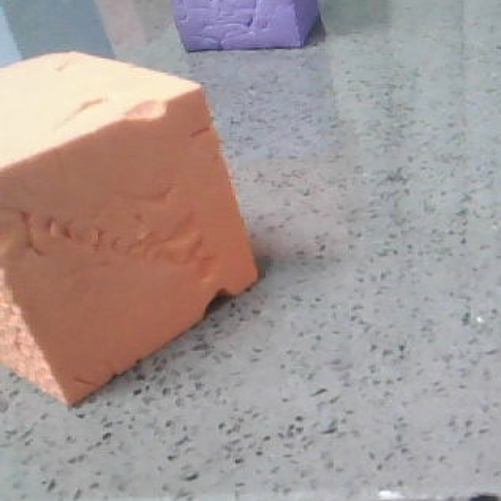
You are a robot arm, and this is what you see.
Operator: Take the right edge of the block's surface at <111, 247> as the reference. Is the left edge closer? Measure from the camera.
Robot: yes
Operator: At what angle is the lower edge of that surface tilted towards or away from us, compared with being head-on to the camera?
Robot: away by 17°
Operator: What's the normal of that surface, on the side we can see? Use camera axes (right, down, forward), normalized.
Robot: (0.65, 0.24, -0.72)
